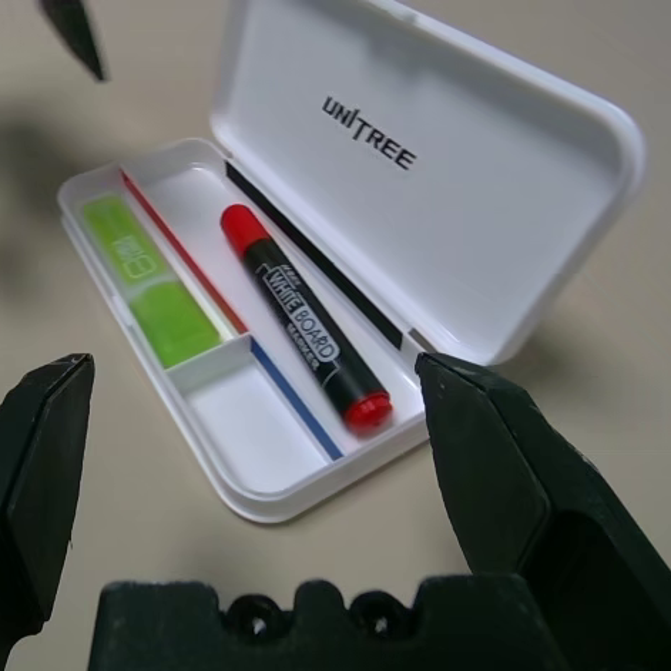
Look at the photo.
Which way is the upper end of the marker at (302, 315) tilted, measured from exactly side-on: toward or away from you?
Away

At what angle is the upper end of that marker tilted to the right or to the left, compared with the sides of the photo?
35 degrees left

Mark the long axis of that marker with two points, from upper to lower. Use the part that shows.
(228, 207) and (378, 426)

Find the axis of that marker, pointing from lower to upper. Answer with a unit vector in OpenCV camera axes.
x=-0.49, y=-0.69, z=0.53

